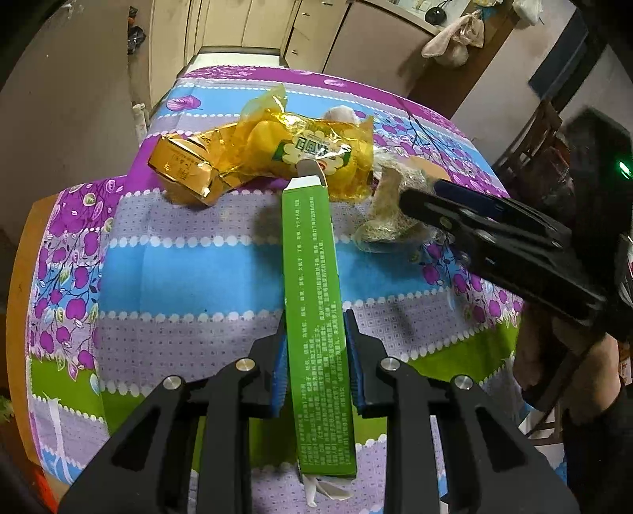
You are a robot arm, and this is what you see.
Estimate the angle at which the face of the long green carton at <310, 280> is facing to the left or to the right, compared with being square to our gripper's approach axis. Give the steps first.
Normal (right, down, forward): [-0.10, -0.39, -0.92]
Fingers: [0.00, -0.25, 0.97]
Result: Left by 7°
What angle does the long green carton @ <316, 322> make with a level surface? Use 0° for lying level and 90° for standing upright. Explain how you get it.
Ends: upper <303, 160>; lower <330, 481>
Axis, lower to upper (right, down, forward): [-0.08, -0.92, 0.38]
Up: [0.28, -0.46, -0.84]
Result: 5°
